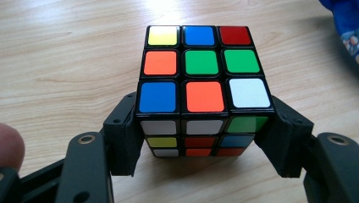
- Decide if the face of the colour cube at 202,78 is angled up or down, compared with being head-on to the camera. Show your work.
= Normal (right, down, forward): (0.00, -0.49, -0.87)
Result: Up.
